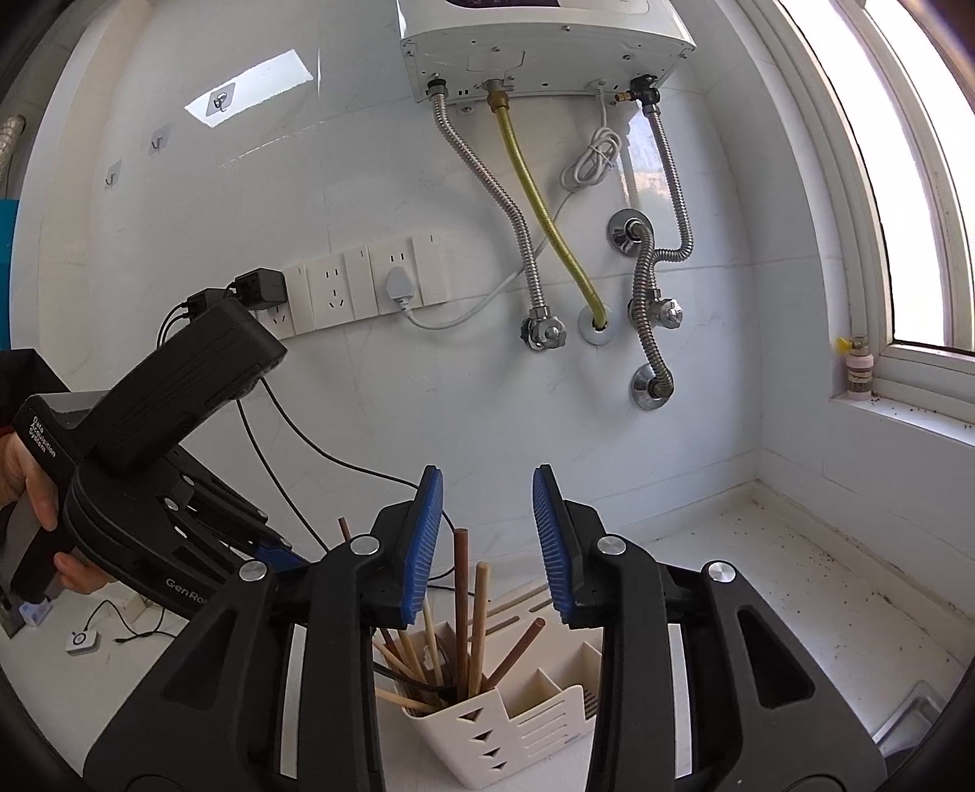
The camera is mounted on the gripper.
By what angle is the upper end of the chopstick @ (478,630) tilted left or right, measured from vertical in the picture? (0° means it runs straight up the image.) 4° right
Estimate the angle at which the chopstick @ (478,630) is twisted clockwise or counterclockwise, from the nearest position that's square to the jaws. 4° clockwise
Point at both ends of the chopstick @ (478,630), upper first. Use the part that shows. (484,562) and (473,697)
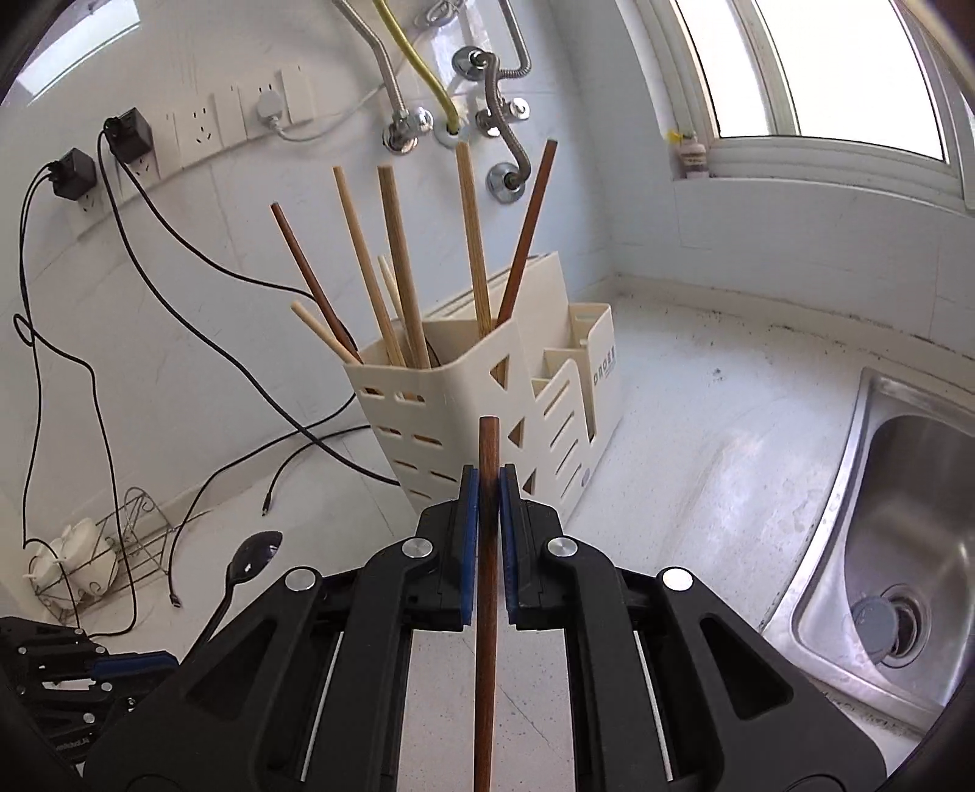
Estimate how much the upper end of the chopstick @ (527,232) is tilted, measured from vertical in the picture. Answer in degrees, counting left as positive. -15
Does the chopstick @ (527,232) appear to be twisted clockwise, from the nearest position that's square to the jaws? yes
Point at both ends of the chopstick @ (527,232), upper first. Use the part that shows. (553,139) and (501,326)
